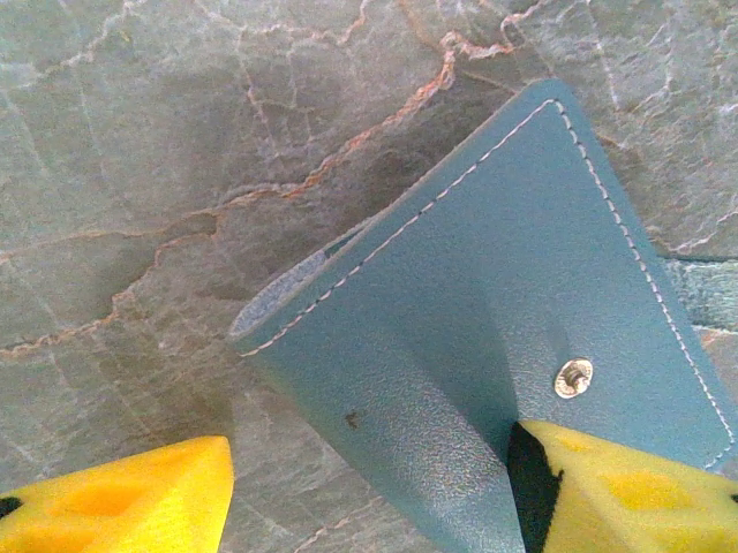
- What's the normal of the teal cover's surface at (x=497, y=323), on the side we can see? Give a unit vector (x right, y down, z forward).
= (0.26, 0.31, -0.91)
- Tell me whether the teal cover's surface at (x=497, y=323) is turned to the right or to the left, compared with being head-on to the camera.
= Right
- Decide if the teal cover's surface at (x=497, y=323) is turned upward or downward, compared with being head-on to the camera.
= Down
